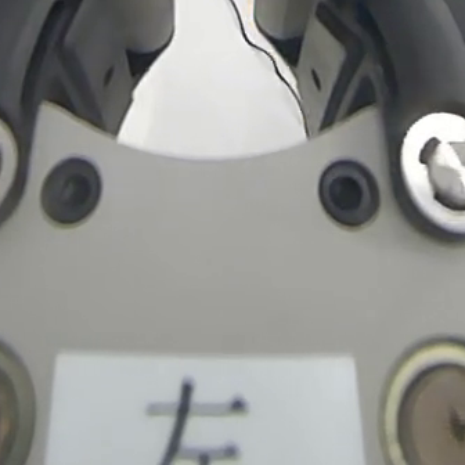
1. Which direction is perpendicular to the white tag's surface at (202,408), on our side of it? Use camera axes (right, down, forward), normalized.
(0.04, -0.33, -0.94)
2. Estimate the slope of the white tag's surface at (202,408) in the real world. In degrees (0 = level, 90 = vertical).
56°
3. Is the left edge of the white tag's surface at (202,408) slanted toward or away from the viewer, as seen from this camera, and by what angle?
Toward the viewer by 1°
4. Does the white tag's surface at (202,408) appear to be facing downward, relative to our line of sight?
No
